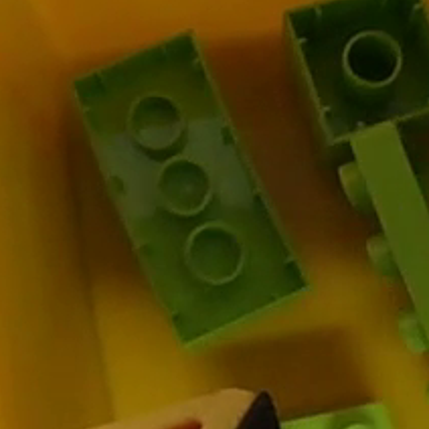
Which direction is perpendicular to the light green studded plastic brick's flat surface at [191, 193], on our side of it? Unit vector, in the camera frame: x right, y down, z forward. [-0.10, -0.13, -0.99]
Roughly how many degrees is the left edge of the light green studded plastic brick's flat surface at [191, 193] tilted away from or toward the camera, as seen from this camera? 7° away.
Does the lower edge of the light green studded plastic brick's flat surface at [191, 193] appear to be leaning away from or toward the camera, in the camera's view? Toward.
